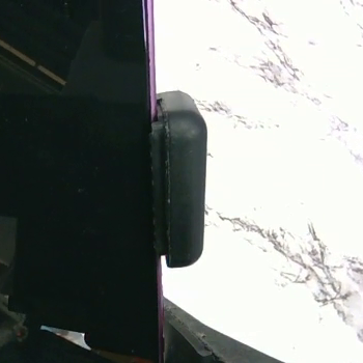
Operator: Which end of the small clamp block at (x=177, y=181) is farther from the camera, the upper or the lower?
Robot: the lower end
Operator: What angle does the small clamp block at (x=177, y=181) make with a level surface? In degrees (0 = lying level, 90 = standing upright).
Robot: 29 degrees
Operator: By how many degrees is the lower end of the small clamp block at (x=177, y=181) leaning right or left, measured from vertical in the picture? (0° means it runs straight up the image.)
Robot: left by 1 degree
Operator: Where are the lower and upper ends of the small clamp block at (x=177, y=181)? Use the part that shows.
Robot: (x=176, y=267) and (x=178, y=91)
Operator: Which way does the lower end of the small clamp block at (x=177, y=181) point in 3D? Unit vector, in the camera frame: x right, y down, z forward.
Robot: (0.00, 0.96, 0.28)
